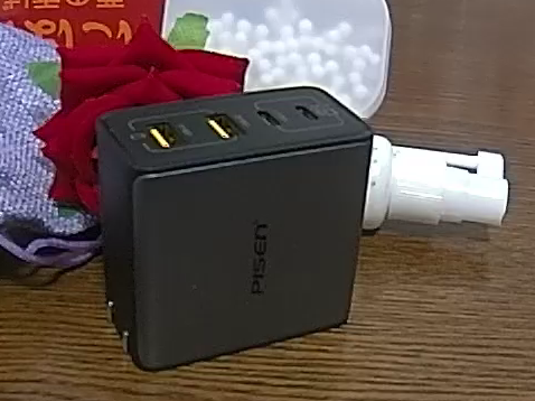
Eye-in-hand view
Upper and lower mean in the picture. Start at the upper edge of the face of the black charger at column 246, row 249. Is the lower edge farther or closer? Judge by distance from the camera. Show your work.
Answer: Normal (right, down, forward): (0.41, 0.45, -0.79)
Result: farther
